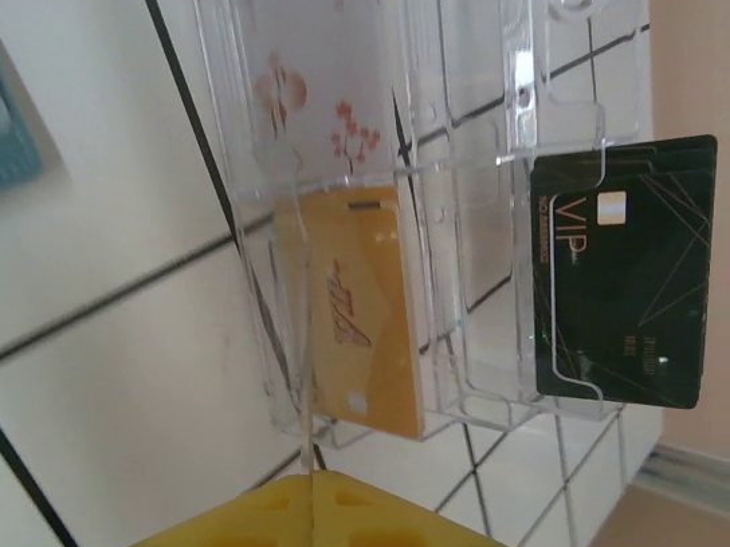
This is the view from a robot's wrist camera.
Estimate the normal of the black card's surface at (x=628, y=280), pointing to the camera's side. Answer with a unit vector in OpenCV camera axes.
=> (-0.30, 0.25, -0.92)
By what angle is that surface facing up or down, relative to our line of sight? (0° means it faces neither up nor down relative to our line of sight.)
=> 15 degrees down
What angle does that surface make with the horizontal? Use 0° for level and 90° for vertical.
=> 63 degrees
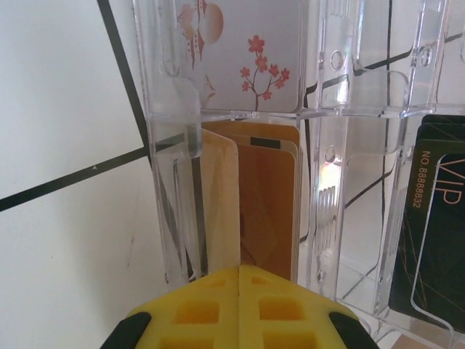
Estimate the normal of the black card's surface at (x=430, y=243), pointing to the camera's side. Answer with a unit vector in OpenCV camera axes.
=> (-0.62, 0.18, -0.77)
